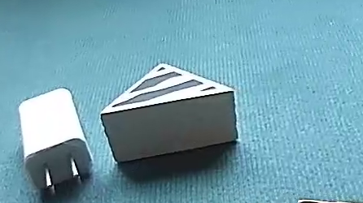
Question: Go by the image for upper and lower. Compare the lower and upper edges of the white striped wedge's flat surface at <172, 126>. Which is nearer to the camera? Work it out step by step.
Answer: Normal (right, down, forward): (0.09, 0.57, -0.82)
Result: upper

